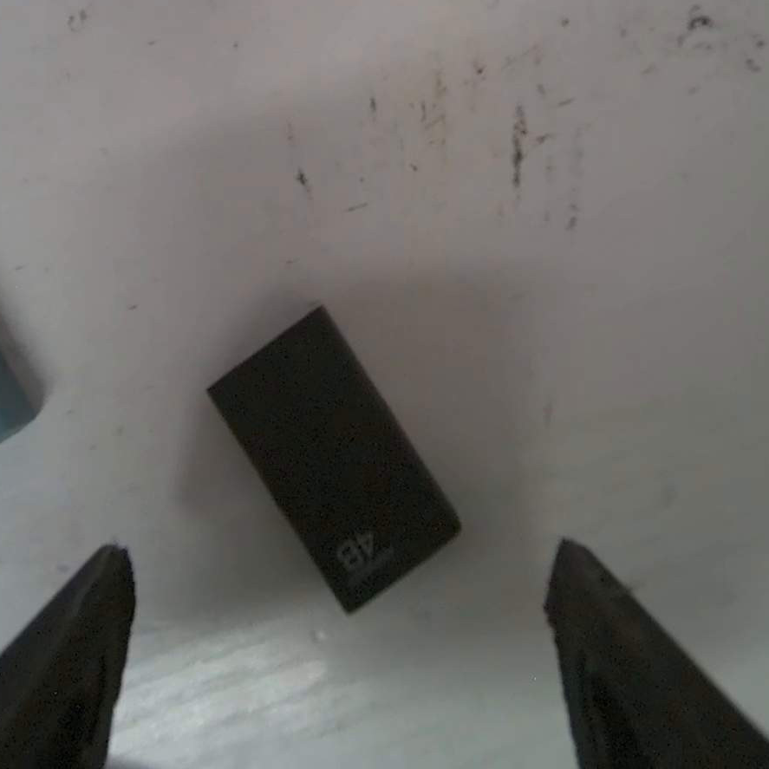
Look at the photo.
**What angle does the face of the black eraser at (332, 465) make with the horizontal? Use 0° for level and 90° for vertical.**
1 degree

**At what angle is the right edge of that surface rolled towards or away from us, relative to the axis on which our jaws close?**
towards by 1 degree

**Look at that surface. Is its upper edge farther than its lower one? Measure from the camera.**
no

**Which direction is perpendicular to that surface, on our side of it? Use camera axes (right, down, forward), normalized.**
x=0.06, y=0.16, z=-0.99

